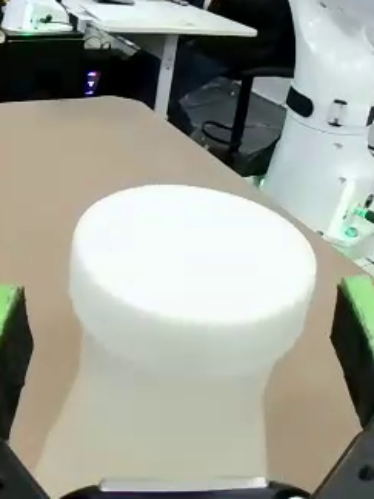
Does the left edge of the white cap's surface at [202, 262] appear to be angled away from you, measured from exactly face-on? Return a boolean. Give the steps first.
Normal (right, down, forward): x=0.13, y=-0.81, z=-0.57
Result: False
